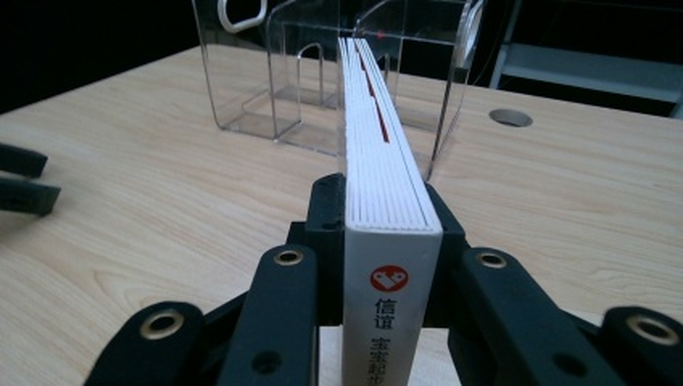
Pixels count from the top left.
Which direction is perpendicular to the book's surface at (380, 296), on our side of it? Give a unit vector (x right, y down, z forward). [0.00, 0.46, -0.89]
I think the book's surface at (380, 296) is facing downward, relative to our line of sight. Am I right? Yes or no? Yes
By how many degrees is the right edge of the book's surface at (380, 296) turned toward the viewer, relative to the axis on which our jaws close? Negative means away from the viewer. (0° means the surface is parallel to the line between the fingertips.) 0
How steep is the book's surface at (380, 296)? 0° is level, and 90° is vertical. 79°
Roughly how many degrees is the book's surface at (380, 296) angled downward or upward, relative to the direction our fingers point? Downward by 10°
